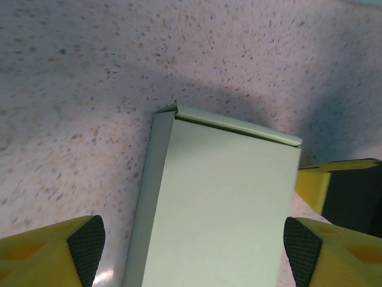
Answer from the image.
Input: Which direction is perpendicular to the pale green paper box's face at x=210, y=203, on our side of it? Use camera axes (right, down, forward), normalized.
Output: (0.39, 0.06, -0.92)
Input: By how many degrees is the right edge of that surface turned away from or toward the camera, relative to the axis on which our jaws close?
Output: 24° away
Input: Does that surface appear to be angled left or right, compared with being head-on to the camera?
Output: Right
